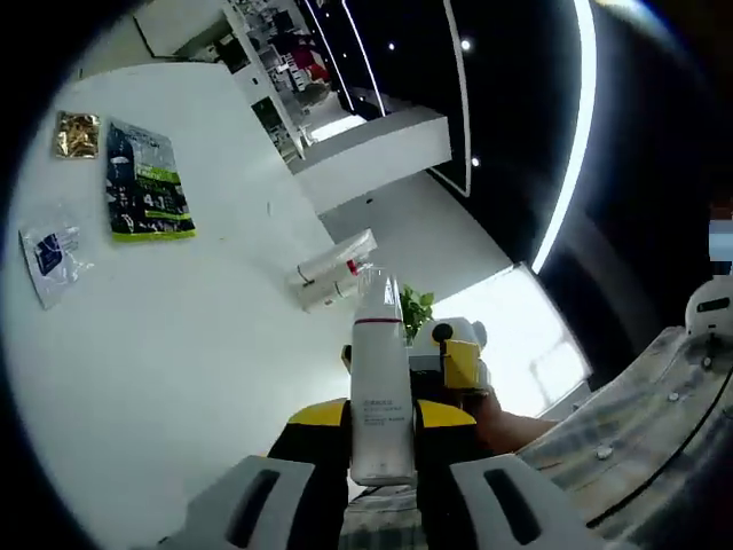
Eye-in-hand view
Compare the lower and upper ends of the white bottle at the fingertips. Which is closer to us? Lower
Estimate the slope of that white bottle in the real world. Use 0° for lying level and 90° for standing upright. 18°
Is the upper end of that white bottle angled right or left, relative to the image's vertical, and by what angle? 0°
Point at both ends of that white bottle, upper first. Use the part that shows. (x=380, y=269) and (x=380, y=485)
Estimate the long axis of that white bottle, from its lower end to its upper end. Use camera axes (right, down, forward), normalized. x=0.03, y=-0.75, z=0.66
